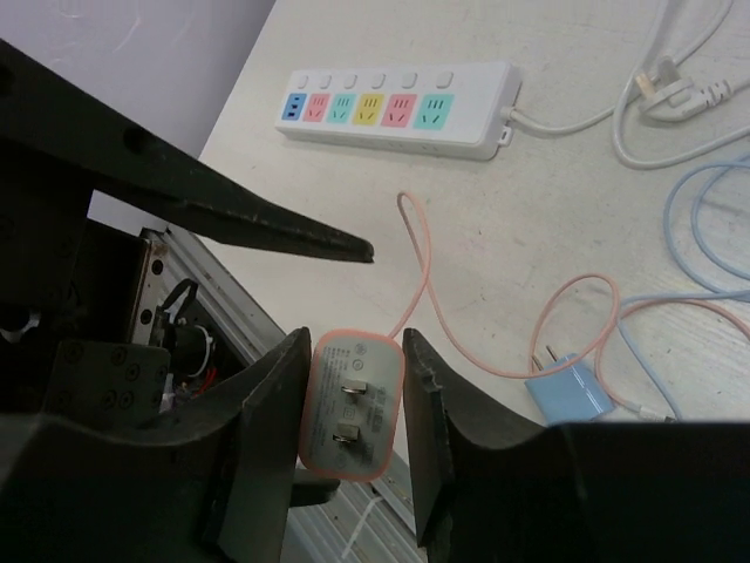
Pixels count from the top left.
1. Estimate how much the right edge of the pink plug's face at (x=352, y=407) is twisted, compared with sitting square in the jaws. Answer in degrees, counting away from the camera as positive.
-2
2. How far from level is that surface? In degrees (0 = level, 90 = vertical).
36°
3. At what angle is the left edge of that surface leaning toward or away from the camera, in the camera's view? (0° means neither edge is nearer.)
Away from the camera by 4°
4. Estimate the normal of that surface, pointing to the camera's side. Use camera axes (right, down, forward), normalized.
[-0.03, -0.24, -0.97]
